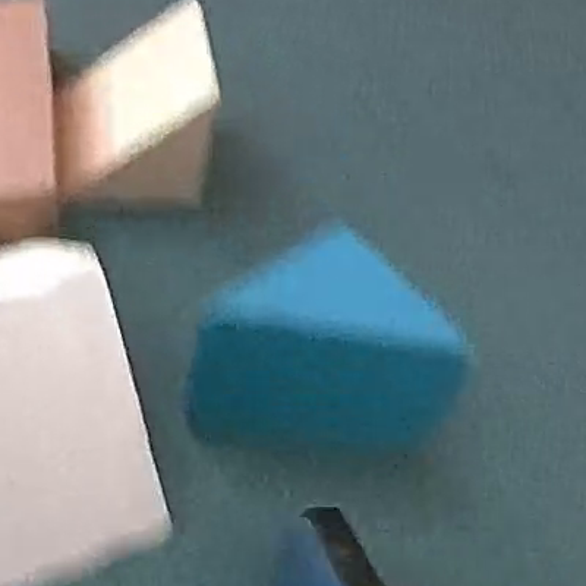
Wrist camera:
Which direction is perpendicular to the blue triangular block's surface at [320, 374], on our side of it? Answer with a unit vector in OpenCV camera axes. (-0.01, 0.72, -0.69)
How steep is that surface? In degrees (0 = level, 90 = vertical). 85 degrees
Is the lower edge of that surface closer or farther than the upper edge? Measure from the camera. farther
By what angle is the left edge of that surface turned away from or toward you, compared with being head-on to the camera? 0 degrees
